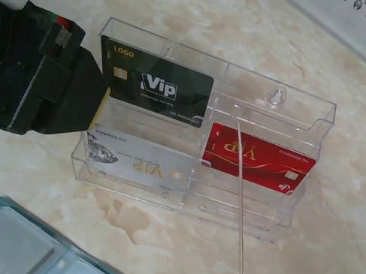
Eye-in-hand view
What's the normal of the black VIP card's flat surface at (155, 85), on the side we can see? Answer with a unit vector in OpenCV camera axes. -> x=-0.15, y=0.73, z=-0.66
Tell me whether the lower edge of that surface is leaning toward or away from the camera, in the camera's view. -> Away
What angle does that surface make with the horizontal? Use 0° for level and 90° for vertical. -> 84 degrees
